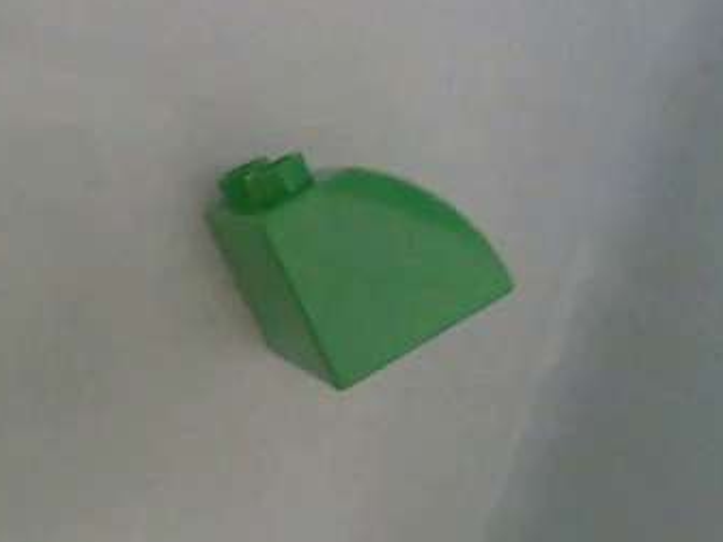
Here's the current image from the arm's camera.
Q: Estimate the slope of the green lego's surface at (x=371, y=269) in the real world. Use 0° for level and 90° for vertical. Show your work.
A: Normal (right, down, forward): x=0.38, y=0.10, z=-0.92
Up: x=0.36, y=0.11, z=-0.92
Result: 1°
